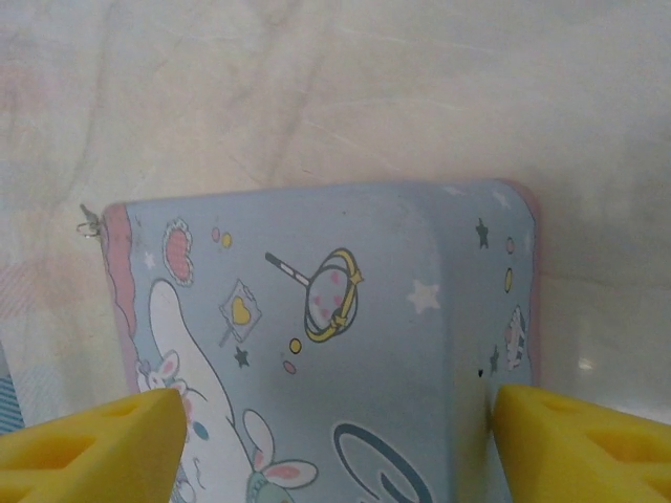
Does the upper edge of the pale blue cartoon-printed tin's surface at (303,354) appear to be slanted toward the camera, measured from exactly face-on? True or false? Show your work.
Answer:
Normal (right, down, forward): x=-0.60, y=0.16, z=-0.78
Result: true
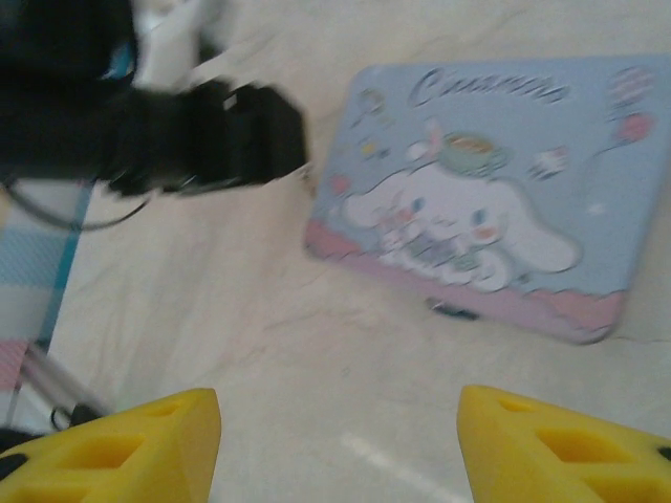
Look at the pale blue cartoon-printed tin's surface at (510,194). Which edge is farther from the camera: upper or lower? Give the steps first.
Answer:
Normal (right, down, forward): x=-0.57, y=-0.16, z=-0.81
Result: upper
